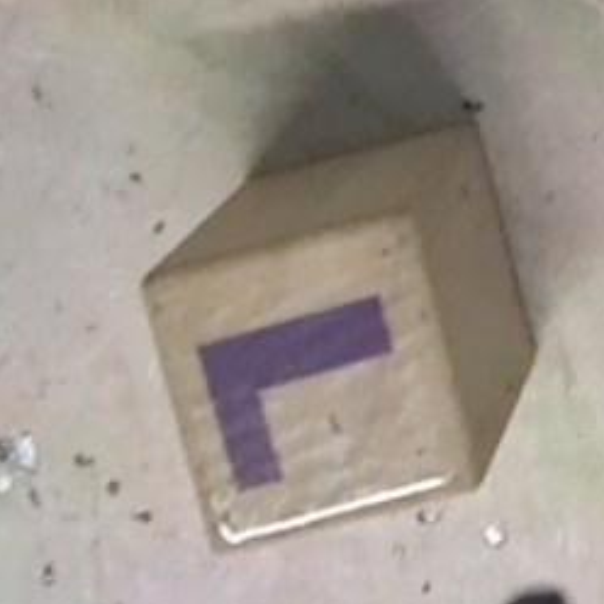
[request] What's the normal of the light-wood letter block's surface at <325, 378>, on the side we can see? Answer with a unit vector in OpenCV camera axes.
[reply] x=-0.27, y=0.38, z=-0.89
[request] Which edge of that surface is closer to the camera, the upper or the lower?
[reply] upper
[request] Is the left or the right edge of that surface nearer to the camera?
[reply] right
